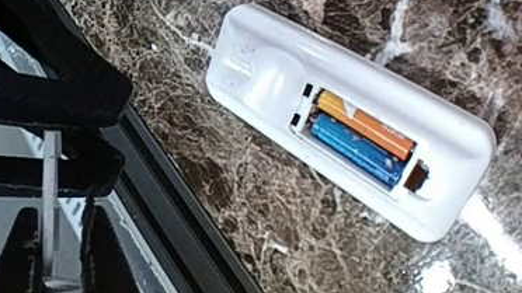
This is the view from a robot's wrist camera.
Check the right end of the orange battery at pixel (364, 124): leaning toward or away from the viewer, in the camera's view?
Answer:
toward
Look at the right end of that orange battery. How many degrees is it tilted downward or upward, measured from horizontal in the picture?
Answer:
31 degrees down
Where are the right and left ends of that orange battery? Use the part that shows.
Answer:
(411, 152) and (318, 97)
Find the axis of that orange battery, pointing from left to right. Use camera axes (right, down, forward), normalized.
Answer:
x=0.75, y=0.54, z=-0.39
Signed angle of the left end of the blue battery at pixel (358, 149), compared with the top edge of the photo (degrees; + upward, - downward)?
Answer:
32
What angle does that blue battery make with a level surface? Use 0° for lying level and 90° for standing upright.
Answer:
2 degrees
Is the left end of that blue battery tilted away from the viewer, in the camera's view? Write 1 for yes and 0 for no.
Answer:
1
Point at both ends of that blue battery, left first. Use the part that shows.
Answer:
(315, 122) and (401, 177)
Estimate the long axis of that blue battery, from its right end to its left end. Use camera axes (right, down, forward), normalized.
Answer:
x=-0.73, y=-0.53, z=0.42
